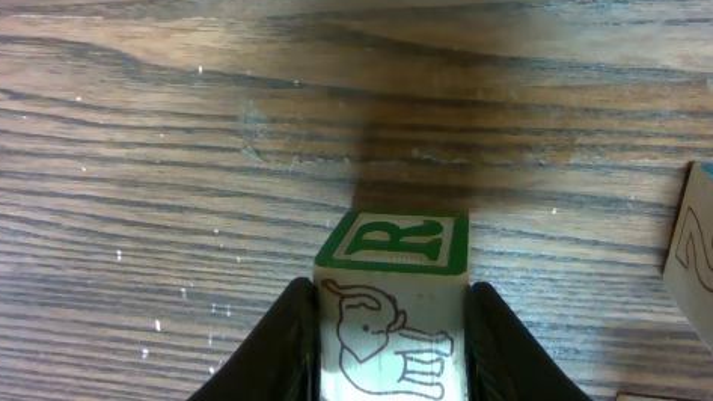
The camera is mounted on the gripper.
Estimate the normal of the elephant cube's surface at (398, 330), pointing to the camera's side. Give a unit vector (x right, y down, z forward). [-0.16, 0.25, -0.95]
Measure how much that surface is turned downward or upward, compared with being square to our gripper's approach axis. 18 deg up
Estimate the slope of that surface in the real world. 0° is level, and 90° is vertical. 7 deg
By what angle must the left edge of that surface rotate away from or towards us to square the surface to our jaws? Turn it 3 deg towards us
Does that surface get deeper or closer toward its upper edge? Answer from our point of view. Closer
